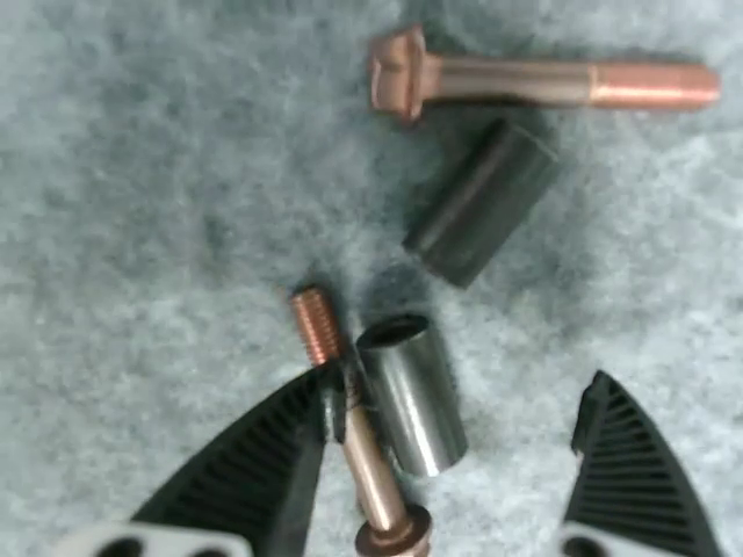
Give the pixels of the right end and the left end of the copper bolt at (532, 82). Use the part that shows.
(720, 92) and (370, 75)

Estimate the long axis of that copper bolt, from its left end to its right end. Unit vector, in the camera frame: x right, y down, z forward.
[0.99, 0.00, 0.11]

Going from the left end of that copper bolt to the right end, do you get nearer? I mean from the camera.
no

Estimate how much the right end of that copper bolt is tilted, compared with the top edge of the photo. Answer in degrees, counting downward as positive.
3

